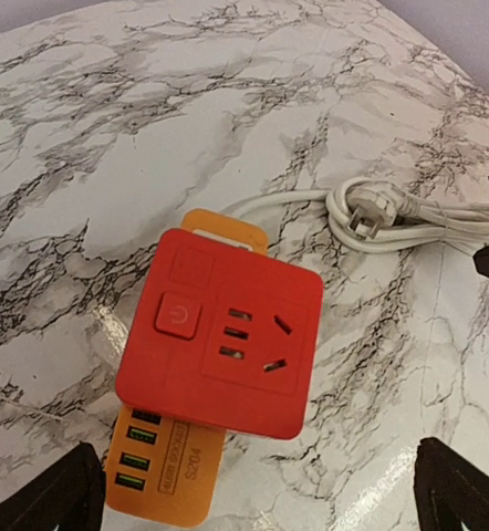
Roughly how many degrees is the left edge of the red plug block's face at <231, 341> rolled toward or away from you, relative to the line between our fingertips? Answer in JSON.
{"direction": "toward", "degrees": 18}
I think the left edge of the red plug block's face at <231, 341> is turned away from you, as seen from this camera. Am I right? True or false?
false
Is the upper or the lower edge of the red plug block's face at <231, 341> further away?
upper
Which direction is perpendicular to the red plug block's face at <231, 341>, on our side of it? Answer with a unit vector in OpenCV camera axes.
(0.26, -0.38, -0.89)
